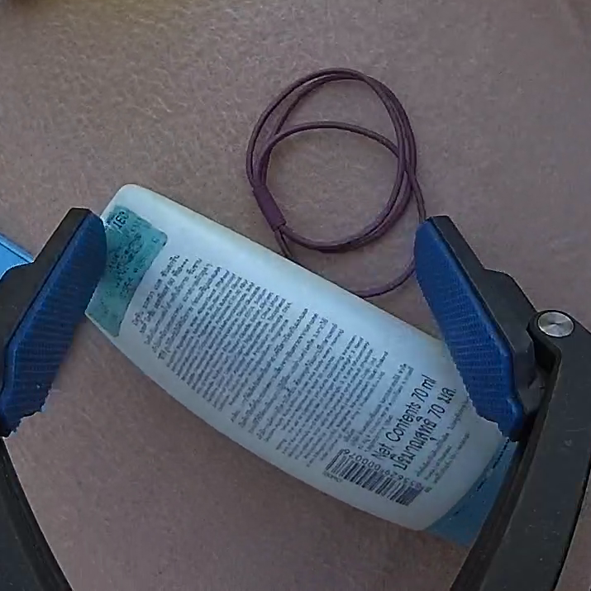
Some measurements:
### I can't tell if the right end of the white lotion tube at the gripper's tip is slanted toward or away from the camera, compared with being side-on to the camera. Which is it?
Toward.

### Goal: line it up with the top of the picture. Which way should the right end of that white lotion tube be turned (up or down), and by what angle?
Turn it 33 degrees up.

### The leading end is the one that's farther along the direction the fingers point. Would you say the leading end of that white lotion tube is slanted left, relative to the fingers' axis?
Yes.

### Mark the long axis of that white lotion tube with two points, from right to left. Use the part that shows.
(483,478) and (92,219)

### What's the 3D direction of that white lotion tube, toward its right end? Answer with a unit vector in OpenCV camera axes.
[0.82, 0.54, -0.21]

